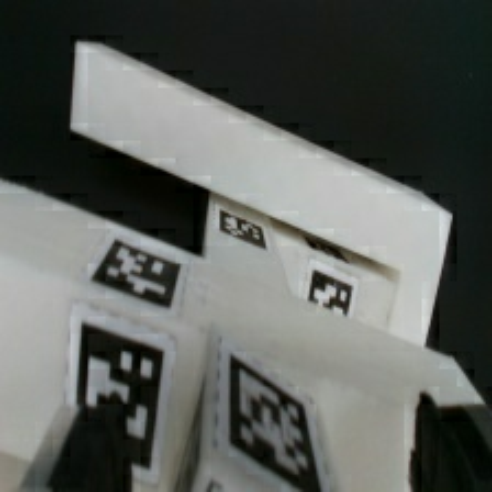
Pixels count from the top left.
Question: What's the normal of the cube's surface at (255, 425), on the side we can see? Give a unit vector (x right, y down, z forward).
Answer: x=0.41, y=-0.87, z=-0.26

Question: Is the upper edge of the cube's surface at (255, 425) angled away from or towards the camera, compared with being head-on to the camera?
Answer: Away.

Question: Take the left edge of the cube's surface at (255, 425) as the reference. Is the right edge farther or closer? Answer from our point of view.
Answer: Farther.

